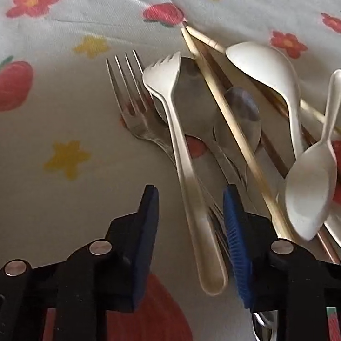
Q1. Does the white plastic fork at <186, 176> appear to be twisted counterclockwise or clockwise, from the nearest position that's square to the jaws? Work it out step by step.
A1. Ends: upper <157, 56>; lower <218, 294>
Axis, lower to upper (right, down, forward): x=-0.23, y=-0.96, z=0.13
Fingers: x=0.06, y=-0.42, z=0.90
Result: Counterclockwise

